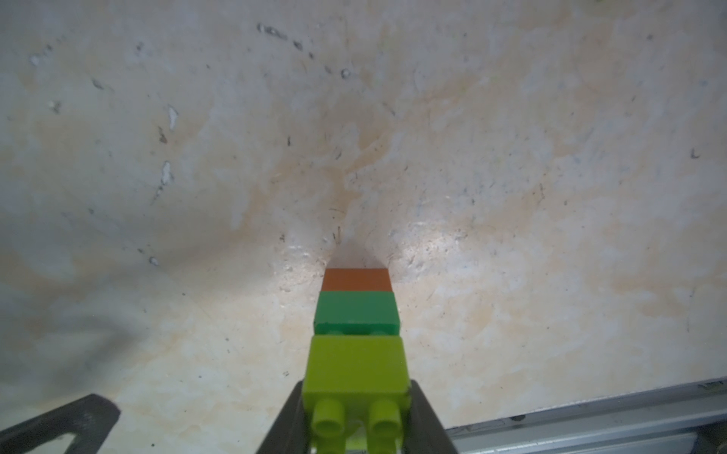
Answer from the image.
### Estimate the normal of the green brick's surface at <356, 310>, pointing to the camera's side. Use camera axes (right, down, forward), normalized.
x=0.01, y=-0.92, z=-0.39

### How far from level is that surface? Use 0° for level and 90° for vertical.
89 deg

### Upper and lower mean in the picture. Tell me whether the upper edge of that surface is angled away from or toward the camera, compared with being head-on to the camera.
away

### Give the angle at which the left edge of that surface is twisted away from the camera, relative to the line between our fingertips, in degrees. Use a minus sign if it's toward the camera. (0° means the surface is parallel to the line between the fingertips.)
0

